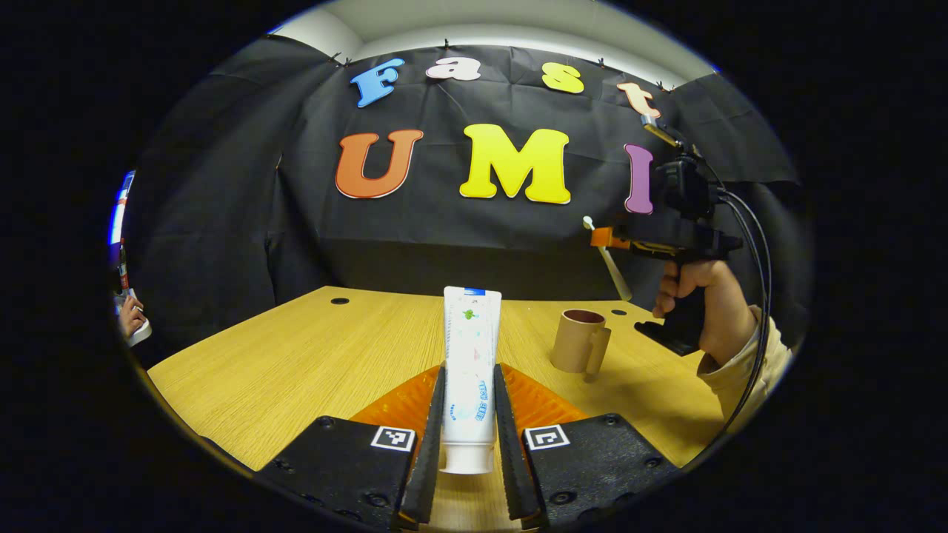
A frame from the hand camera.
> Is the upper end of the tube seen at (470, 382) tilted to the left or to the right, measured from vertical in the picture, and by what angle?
3 deg right
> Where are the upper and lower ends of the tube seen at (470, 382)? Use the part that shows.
(475, 287) and (465, 474)
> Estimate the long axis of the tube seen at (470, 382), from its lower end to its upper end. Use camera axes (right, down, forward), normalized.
[0.03, -0.80, 0.60]
